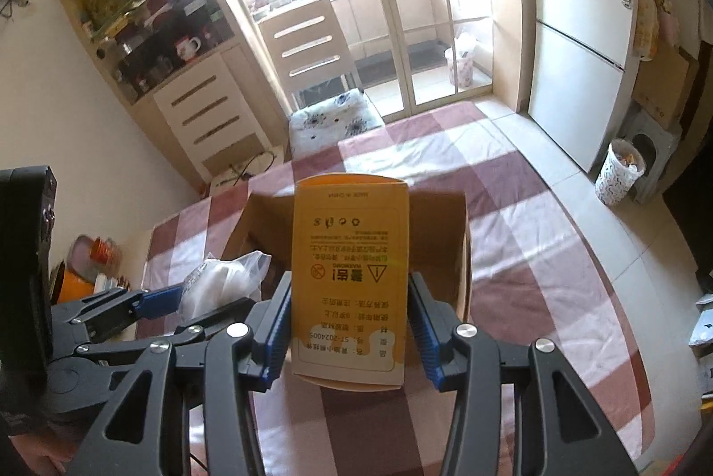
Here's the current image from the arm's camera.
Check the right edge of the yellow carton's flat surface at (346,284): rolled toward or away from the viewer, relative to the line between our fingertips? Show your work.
Normal (right, down, forward): [-0.18, -0.06, -0.98]
Line between the fingertips: [1.00, 0.00, 0.03]
Result: toward
